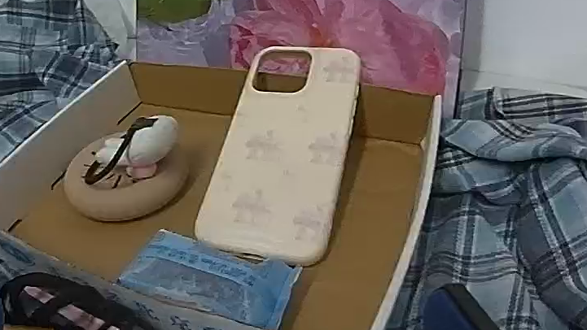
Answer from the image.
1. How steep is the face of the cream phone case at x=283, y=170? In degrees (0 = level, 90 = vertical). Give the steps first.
Normal (right, down, forward): (-0.15, -0.53, -0.84)
Up: (-0.07, -0.78, -0.62)
Result: 20 degrees.
